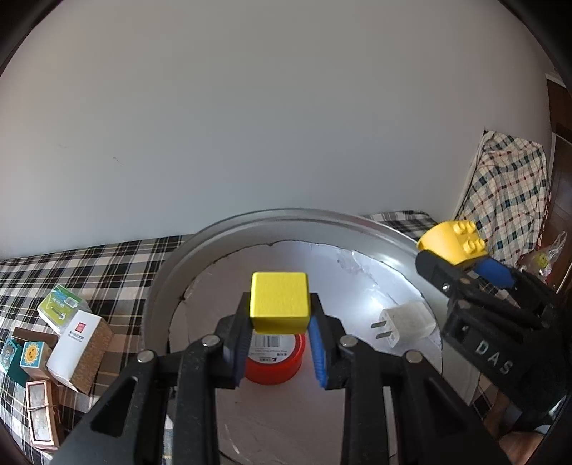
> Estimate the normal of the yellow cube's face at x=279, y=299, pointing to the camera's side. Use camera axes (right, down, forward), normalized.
x=0.00, y=-0.63, z=-0.77
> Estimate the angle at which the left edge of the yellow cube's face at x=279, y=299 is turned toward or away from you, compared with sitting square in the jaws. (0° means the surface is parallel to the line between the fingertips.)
2 degrees away.
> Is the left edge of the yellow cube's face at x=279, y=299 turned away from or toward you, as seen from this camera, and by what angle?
1 degree away.
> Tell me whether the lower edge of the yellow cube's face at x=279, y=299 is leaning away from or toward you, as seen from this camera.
Toward.
